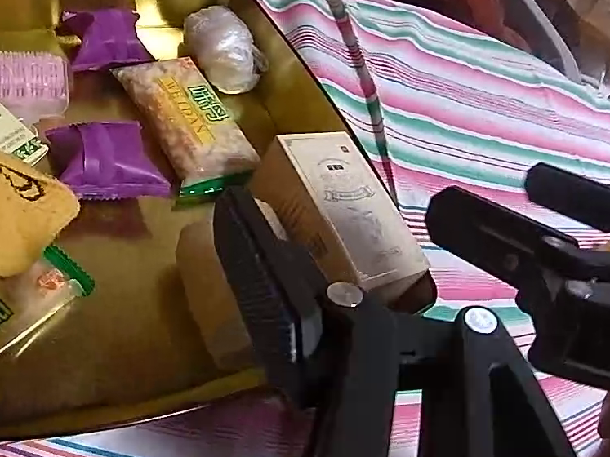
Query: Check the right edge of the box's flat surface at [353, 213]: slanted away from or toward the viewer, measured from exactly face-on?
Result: away
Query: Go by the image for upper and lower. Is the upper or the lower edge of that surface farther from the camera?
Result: upper
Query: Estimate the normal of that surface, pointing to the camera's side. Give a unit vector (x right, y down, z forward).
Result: (0.45, -0.59, -0.67)
